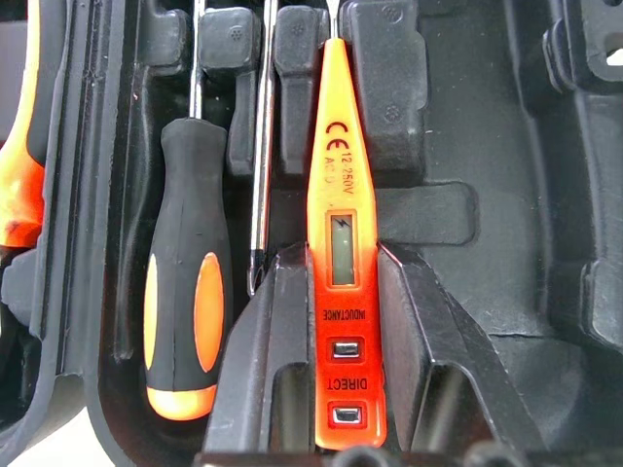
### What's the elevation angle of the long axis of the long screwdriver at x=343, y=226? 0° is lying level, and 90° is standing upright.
7°.

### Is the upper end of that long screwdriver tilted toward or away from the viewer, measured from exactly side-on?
Away from the viewer.

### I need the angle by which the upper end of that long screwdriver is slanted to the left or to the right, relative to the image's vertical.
3° to the left.

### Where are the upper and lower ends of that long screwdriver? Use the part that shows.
x=330, y=0 and x=355, y=448

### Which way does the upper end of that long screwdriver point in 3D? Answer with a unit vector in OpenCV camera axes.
[-0.03, -0.97, 0.23]

